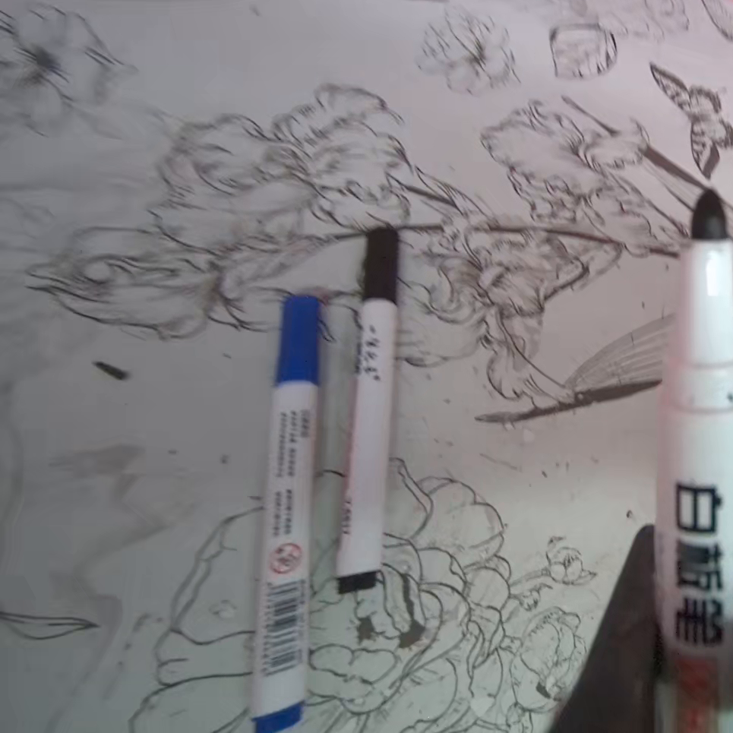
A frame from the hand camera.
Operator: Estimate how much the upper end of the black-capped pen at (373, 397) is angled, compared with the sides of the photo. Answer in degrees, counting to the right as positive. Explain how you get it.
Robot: Ends: upper (384, 226); lower (360, 590)
Result: 4
